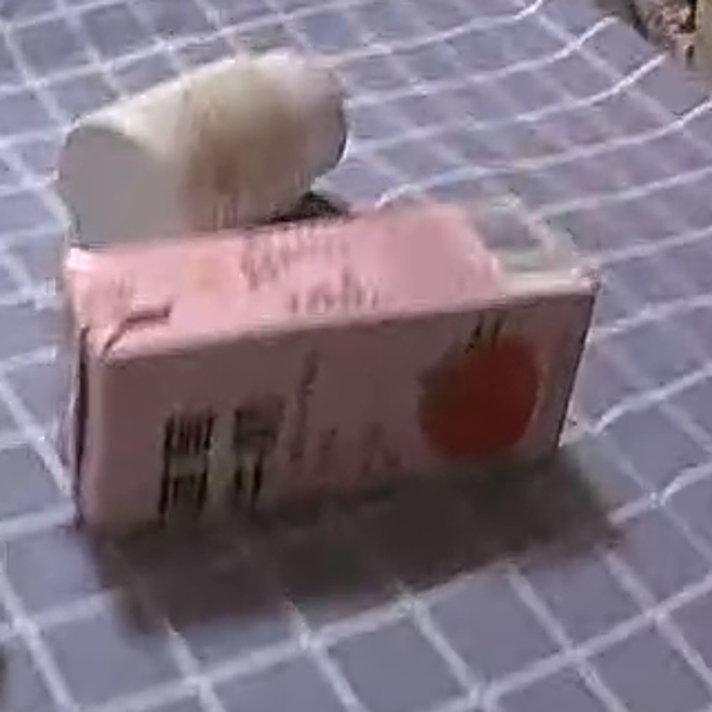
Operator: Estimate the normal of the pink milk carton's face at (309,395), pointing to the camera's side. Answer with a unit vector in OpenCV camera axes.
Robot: (0.40, 0.54, -0.74)
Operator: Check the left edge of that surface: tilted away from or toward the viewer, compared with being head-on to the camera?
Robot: Toward the viewer.
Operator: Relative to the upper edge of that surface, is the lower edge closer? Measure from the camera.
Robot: No.
